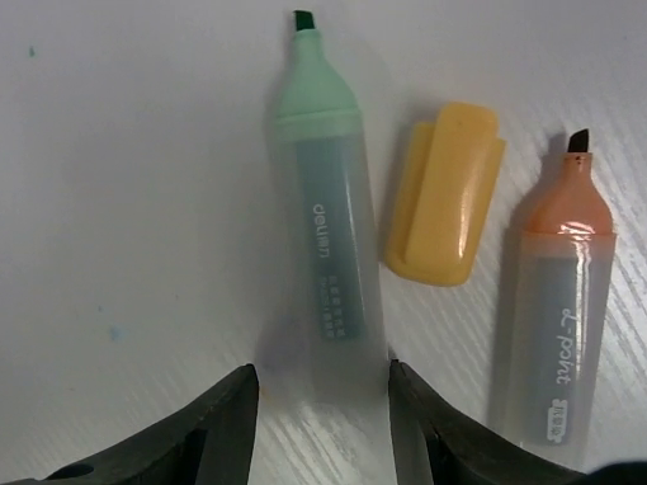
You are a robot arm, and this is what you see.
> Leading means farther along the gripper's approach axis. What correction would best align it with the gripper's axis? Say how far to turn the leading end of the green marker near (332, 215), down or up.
turn it down by 54°
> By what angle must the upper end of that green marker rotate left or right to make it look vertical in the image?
turn it right by 8°
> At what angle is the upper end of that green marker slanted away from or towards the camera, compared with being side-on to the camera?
towards the camera by 3°
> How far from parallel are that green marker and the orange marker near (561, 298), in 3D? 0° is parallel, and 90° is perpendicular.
8°
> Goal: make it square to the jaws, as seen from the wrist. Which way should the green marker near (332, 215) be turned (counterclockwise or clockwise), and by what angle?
turn it clockwise by 9°
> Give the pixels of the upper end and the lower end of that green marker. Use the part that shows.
(304, 10) and (357, 396)
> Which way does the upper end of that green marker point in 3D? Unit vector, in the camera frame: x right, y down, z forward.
x=-0.14, y=-0.98, z=-0.10
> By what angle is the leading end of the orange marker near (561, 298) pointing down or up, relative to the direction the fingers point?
up by 55°
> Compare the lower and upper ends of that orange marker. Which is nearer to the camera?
the upper end
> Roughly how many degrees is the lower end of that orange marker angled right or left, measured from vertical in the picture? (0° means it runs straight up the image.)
left by 7°
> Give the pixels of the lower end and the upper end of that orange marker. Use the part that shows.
(540, 460) and (582, 130)
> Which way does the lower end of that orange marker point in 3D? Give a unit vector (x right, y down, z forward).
x=0.00, y=0.99, z=0.13
